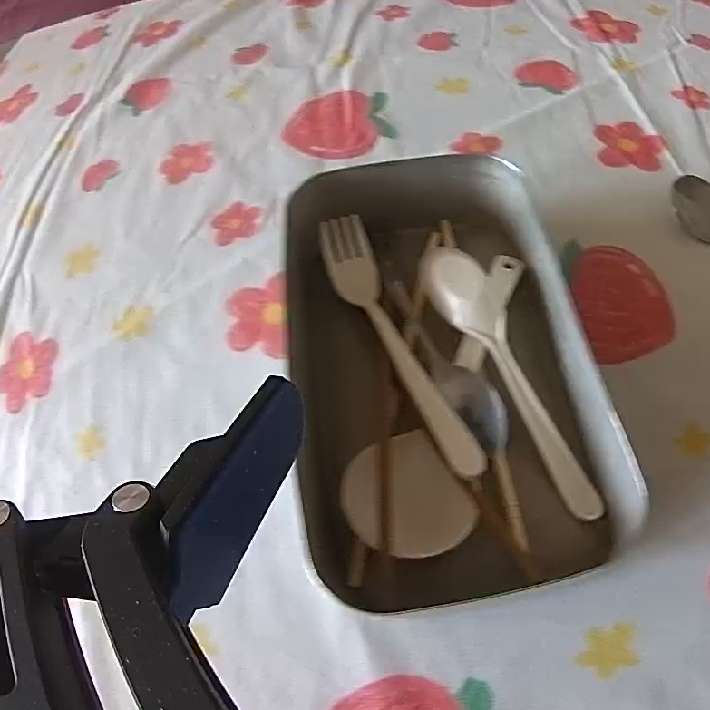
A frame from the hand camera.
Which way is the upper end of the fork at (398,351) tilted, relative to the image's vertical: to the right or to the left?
to the left
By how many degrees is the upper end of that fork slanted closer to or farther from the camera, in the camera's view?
farther from the camera by 35 deg
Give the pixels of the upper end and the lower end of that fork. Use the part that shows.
(325,220) and (478,477)
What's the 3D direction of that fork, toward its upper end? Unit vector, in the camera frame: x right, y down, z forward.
x=-0.38, y=-0.73, z=0.56
